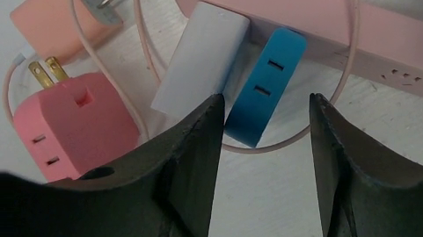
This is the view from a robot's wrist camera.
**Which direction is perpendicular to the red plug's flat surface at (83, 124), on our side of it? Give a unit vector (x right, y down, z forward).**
[0.83, -0.39, -0.39]

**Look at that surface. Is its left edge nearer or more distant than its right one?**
nearer

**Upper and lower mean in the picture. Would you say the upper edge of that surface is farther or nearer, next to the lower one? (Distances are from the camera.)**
farther

